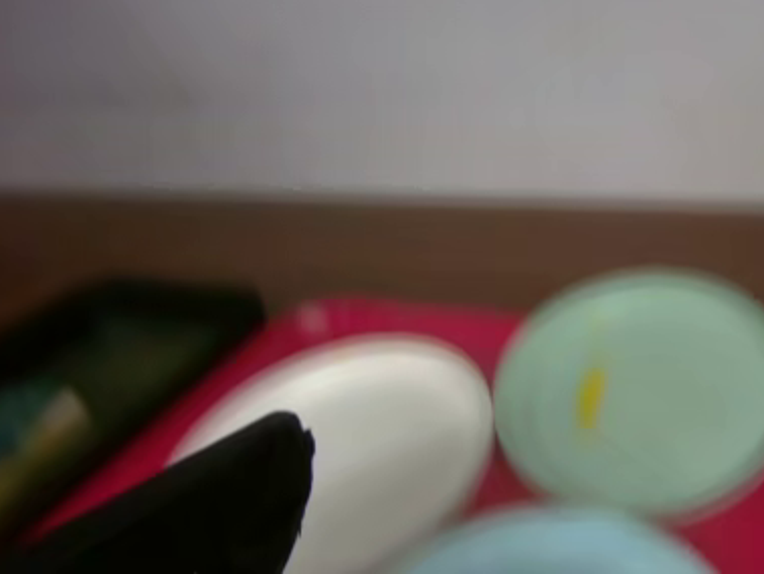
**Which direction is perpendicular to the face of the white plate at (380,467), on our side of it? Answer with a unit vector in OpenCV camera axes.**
x=-0.25, y=-0.82, z=-0.52

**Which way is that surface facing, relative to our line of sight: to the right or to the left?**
To the left

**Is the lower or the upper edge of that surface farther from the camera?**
The upper edge

